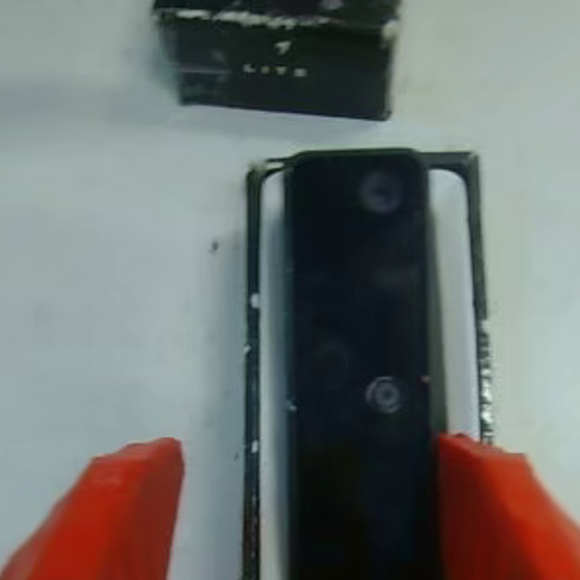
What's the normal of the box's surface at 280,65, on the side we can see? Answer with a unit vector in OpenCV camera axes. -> x=-0.16, y=0.83, z=-0.53
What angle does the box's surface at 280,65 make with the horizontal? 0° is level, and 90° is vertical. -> 84 deg
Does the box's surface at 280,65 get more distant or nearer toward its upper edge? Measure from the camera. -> nearer
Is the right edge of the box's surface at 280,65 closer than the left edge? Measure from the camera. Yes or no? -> yes
